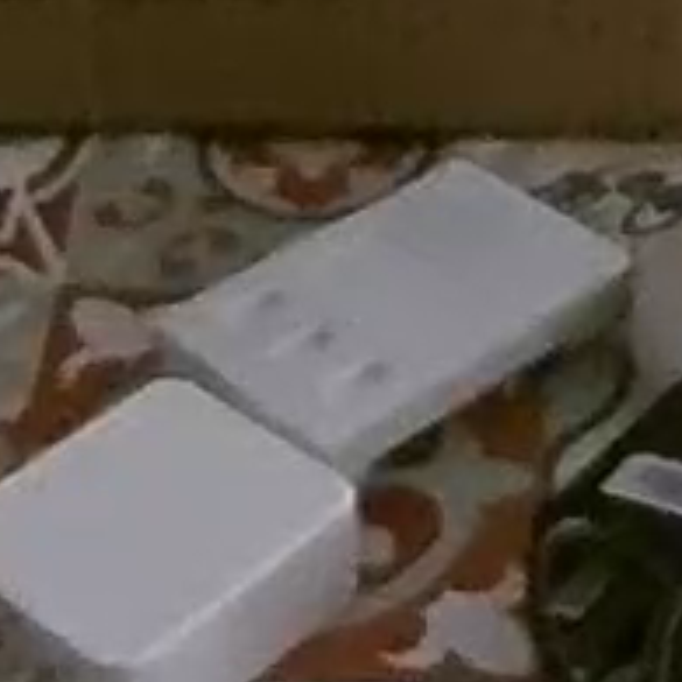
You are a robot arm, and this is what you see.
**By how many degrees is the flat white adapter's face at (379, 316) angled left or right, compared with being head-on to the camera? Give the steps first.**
Normal (right, down, forward): (-0.06, -0.77, -0.64)
Result: 4° left

